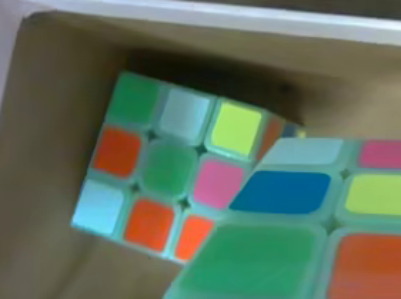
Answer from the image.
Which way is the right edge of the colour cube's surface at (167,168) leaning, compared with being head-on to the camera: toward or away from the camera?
toward
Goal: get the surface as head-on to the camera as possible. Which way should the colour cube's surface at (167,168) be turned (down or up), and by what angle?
turn it 1° down
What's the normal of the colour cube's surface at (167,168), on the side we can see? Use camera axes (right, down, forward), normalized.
(-0.39, -0.05, -0.92)
